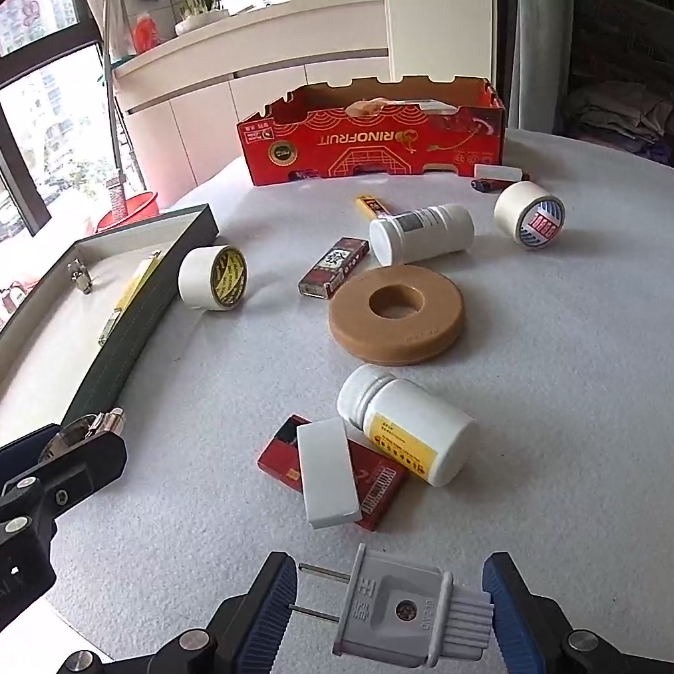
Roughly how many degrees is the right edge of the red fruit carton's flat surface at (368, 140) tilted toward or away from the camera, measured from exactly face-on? toward by 9°
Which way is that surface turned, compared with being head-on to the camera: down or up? down
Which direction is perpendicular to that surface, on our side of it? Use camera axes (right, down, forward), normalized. [-0.18, 0.72, -0.67]
